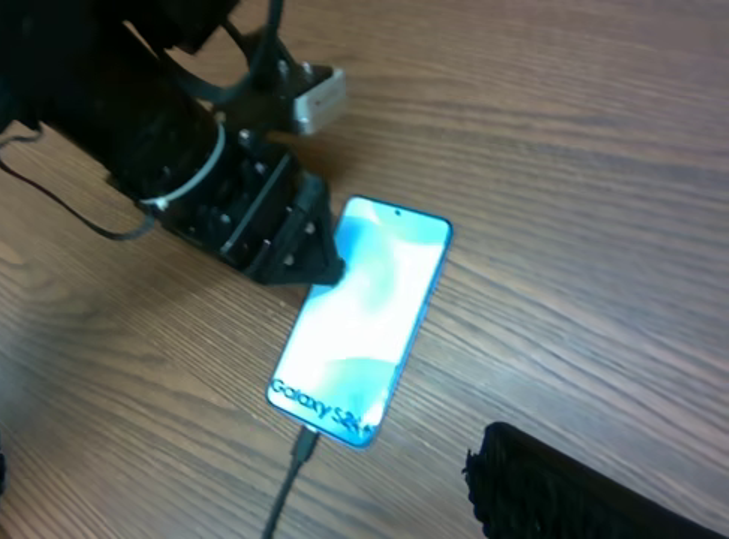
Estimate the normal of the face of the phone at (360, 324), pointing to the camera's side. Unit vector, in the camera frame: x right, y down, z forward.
(-0.15, -0.28, -0.95)
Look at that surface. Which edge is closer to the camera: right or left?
the right edge
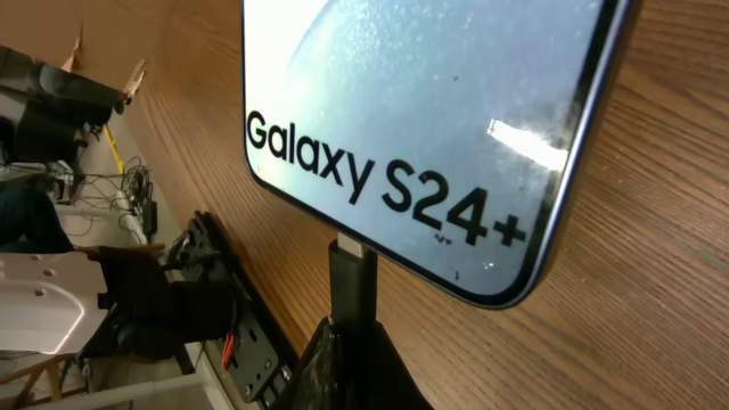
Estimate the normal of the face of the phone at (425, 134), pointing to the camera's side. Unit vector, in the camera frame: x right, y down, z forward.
(-0.65, 0.18, -0.74)
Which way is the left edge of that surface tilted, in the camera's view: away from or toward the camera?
away from the camera
